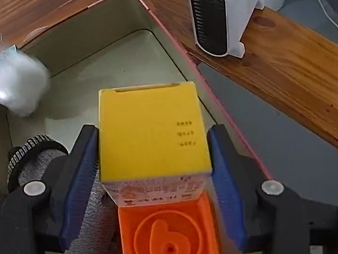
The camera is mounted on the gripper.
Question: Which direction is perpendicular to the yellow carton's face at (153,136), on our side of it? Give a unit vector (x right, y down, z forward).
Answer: (0.03, -0.44, -0.90)

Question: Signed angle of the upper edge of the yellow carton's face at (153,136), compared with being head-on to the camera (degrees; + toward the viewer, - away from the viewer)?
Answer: -24

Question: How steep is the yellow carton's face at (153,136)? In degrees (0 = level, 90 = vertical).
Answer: 13°

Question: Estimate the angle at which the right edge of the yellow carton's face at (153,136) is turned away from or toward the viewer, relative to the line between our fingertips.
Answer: toward by 1°

